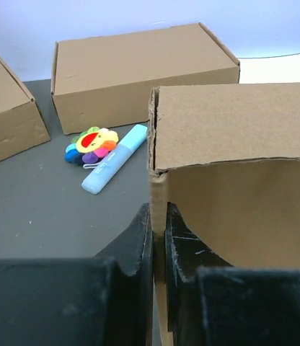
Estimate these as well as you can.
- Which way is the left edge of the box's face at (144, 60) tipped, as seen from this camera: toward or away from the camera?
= Away from the camera
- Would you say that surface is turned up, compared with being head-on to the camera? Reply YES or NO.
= YES
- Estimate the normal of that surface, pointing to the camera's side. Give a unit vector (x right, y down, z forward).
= x=-0.07, y=-0.68, z=-0.73
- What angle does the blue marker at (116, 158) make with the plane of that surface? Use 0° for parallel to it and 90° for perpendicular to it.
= 2 degrees
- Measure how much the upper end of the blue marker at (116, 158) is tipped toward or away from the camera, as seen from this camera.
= Away from the camera by 30 degrees
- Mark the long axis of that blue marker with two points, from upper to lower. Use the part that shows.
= (145, 126) and (86, 191)
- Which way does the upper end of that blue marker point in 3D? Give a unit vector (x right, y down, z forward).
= x=0.52, y=-0.68, z=0.53
